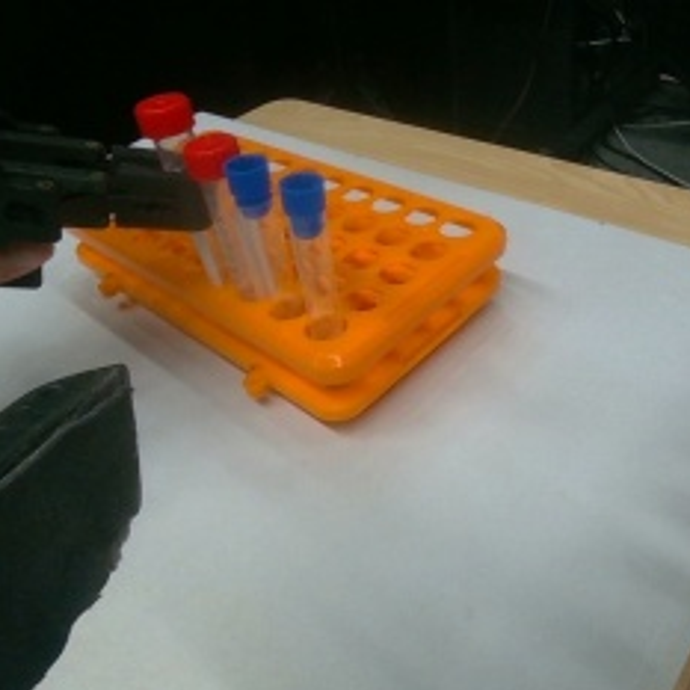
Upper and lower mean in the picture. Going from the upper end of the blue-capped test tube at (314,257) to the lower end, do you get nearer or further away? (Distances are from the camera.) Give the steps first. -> Ends: lower (329,338); upper (298,172)
Axis, upper to lower (right, down, forward): [0.12, 0.72, 0.68]
Result: further away
